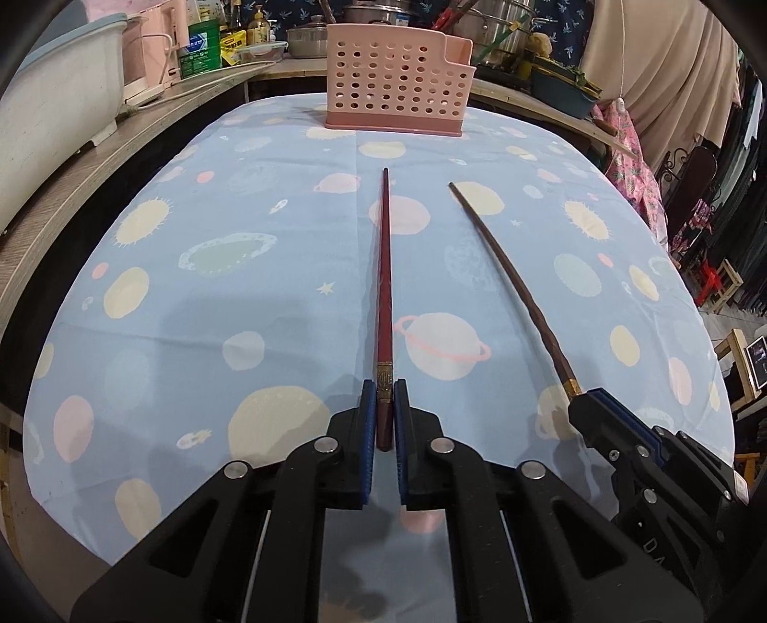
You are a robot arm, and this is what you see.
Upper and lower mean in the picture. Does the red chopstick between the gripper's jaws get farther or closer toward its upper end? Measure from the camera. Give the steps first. Ends: upper (385, 168); lower (384, 451)
Axis, lower to upper (right, down, forward): [0.00, -0.80, 0.60]
Result: Farther.
